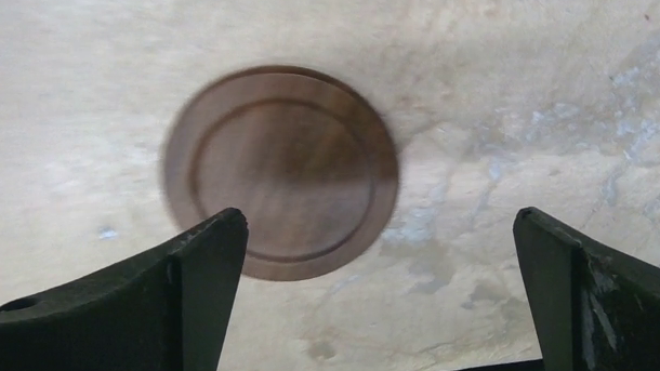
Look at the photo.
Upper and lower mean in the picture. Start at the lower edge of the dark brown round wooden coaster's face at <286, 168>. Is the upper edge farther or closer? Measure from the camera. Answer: closer
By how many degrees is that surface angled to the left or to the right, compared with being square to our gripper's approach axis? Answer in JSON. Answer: {"direction": "right", "degrees": 8}
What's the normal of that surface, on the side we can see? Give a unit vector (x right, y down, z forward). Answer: [0.01, 0.43, -0.90]
